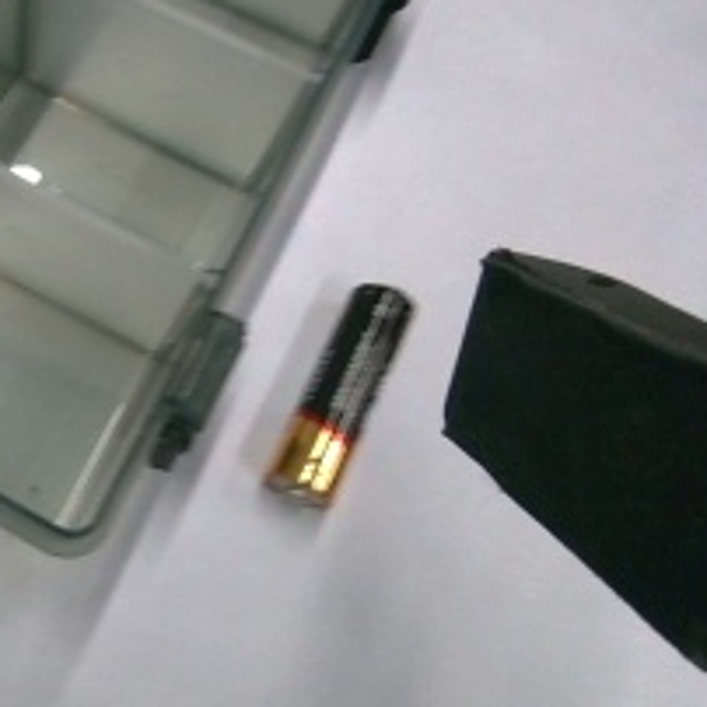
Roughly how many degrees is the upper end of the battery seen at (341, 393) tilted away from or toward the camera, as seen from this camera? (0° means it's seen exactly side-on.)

24 deg away from the camera

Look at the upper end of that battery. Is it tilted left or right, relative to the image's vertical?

right

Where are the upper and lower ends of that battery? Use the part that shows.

(388, 286) and (294, 497)

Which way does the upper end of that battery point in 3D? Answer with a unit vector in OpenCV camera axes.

(0.34, -0.83, 0.44)

